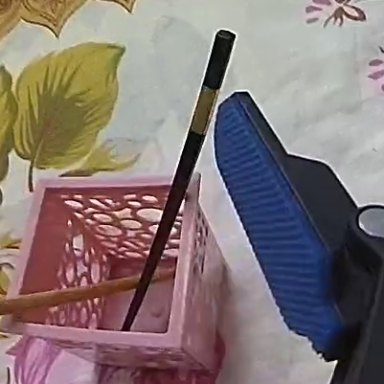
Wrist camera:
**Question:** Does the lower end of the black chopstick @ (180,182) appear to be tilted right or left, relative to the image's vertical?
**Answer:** left

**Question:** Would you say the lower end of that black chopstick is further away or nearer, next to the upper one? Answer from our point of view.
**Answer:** further away

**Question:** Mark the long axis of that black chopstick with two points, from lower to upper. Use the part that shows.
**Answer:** (125,330) and (226,30)

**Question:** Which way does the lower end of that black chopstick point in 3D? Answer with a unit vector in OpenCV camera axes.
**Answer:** [-0.26, 0.78, 0.57]

